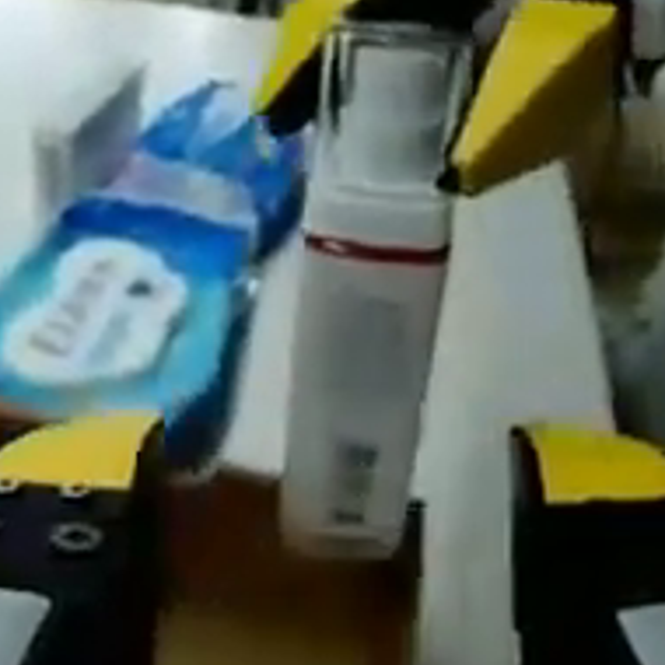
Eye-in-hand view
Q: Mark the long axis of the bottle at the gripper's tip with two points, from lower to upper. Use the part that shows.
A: (335, 556) and (398, 24)
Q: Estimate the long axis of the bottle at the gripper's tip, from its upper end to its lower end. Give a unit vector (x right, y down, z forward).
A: [-0.10, 0.91, 0.39]
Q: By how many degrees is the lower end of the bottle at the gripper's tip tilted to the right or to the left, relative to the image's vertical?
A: left by 7°
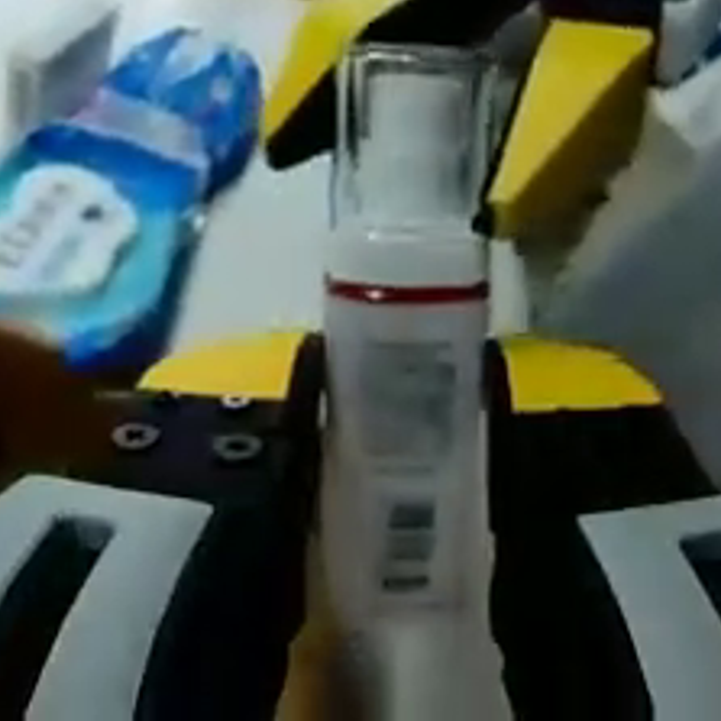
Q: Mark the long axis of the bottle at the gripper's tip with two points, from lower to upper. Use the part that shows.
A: (409, 630) and (404, 47)
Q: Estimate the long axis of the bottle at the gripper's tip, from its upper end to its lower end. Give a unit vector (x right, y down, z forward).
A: [0.00, 1.00, 0.09]
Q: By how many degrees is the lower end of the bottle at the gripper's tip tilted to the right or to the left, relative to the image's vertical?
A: right by 1°
